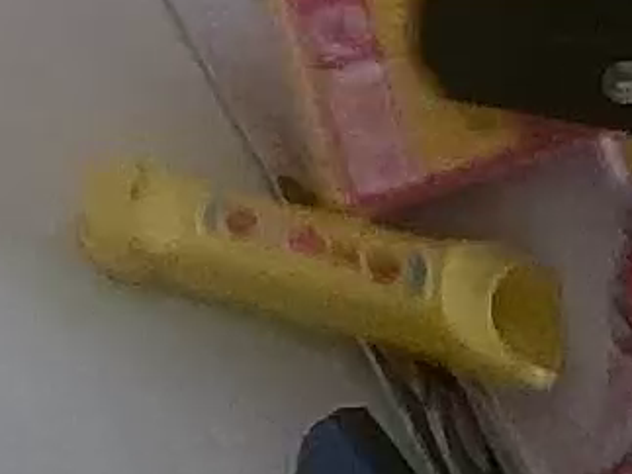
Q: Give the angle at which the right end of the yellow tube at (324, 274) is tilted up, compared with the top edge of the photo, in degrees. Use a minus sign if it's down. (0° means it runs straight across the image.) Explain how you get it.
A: Ends: right (566, 342); left (79, 204)
Result: -16
